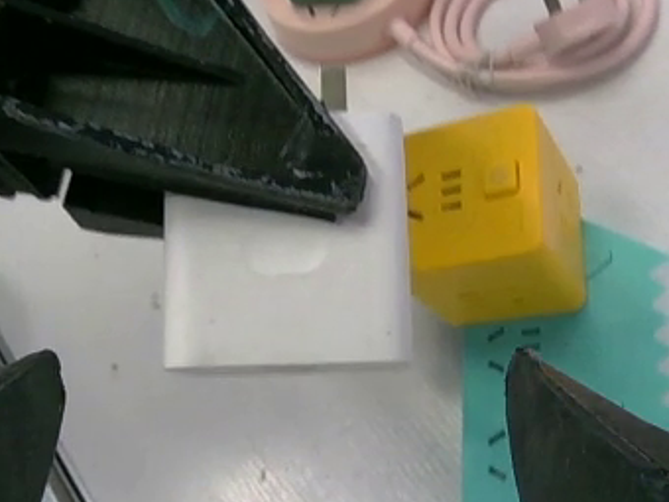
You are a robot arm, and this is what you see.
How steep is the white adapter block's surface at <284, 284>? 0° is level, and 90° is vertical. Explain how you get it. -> Normal (right, down, forward): [-0.01, -0.19, -0.98]
Up: [-0.31, -0.41, -0.86]
Result: 22°
